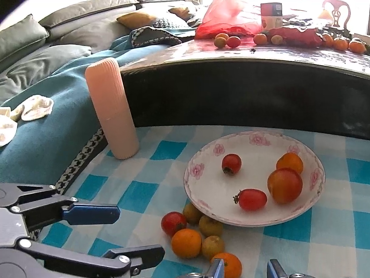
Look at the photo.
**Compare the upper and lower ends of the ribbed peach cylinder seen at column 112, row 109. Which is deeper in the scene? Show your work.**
Ends: upper column 97, row 61; lower column 129, row 157
Axis, lower to upper (right, down, forward): x=-0.19, y=-0.84, z=-0.51
Result: Lower.

